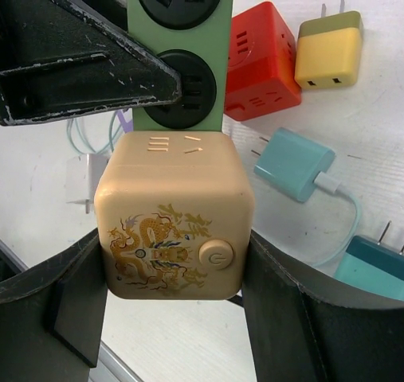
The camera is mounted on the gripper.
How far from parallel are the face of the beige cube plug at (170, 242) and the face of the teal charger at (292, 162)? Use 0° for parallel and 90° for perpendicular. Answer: 49°
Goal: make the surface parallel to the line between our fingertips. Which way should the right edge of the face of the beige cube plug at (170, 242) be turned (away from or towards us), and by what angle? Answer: Turn it 1° away from us
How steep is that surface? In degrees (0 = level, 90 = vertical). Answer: 48°
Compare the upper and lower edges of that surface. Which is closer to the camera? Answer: The upper edge
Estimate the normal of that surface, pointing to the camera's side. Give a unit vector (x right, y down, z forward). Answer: (0.05, 0.45, -0.89)
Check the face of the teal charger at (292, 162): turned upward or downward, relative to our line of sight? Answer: Upward
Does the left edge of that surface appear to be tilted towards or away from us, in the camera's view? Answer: Away from us
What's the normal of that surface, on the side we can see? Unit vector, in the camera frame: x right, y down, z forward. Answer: (-0.55, -0.11, -0.83)
